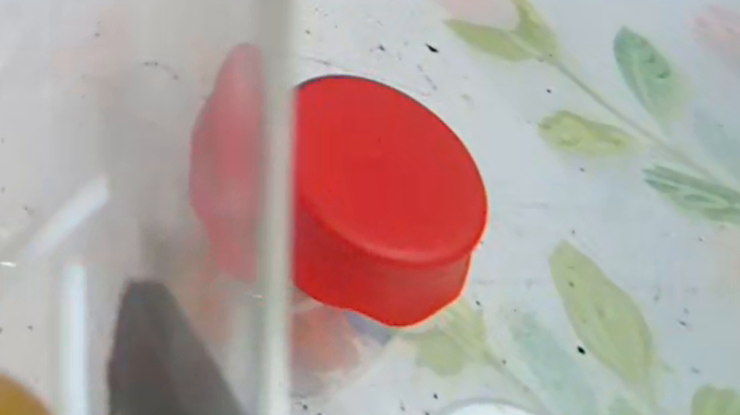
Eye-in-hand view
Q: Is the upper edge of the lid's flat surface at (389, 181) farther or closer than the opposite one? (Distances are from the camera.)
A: farther
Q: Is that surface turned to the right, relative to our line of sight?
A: yes
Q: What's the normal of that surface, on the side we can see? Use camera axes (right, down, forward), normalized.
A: x=0.38, y=-0.47, z=-0.80
